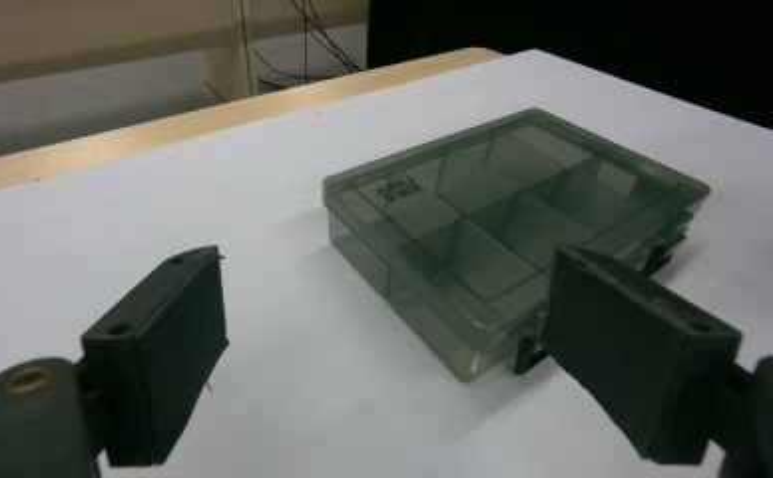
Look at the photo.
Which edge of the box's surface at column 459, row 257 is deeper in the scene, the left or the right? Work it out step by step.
Normal (right, down, forward): (0.08, -0.75, -0.66)
Result: the right edge
